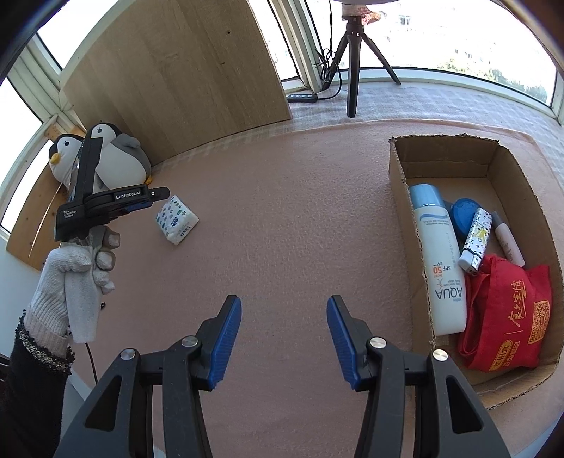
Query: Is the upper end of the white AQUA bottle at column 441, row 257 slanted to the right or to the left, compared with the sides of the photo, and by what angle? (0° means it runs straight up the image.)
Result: left by 10 degrees
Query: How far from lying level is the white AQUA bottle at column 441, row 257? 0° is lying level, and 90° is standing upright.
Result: 1 degree
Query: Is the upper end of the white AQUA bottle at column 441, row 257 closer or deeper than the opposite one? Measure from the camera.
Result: deeper
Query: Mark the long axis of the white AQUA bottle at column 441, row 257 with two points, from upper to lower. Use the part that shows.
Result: column 422, row 182 and column 449, row 334
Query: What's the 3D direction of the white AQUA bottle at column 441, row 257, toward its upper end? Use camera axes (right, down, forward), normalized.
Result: [0.09, -0.88, 0.48]
